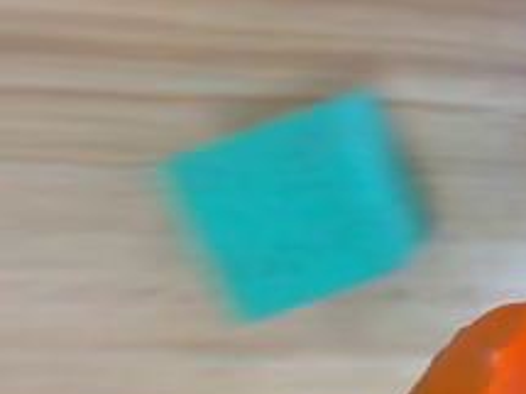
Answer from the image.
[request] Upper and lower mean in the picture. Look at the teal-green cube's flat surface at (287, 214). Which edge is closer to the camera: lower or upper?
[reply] upper
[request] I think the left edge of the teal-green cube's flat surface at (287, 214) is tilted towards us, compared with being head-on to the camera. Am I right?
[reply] no
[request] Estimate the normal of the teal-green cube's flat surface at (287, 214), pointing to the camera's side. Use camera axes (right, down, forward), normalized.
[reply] (-0.32, 0.19, -0.93)
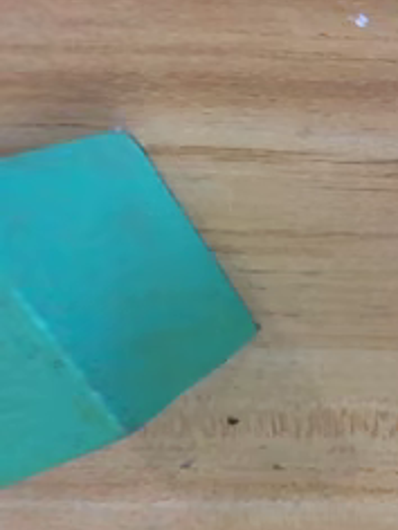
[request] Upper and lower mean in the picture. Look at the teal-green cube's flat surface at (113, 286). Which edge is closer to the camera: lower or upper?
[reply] lower
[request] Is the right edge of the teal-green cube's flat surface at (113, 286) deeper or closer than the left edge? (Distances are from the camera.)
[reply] deeper
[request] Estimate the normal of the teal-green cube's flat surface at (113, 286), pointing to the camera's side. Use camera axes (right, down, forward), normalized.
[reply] (0.72, -0.38, -0.58)
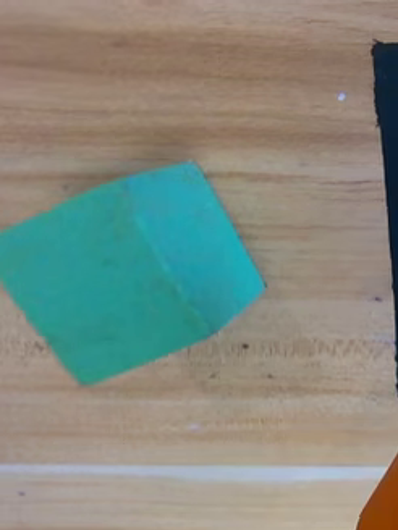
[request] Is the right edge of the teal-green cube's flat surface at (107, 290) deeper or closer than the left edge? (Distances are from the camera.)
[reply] closer
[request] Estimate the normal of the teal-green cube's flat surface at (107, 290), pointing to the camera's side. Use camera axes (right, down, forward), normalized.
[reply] (-0.41, 0.25, -0.88)
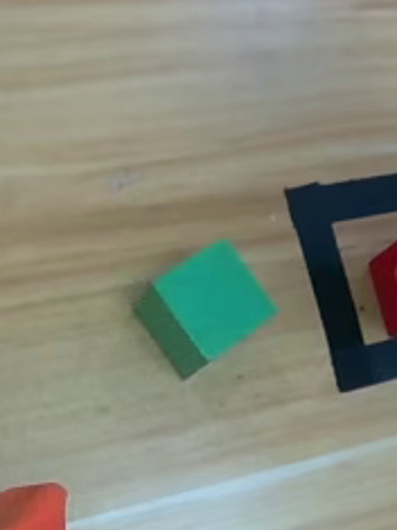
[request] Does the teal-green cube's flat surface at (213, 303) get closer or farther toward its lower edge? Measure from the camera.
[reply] closer
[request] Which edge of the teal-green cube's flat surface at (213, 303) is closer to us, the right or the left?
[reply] left
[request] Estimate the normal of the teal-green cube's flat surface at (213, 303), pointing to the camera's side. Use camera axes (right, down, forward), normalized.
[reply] (0.26, -0.31, -0.91)
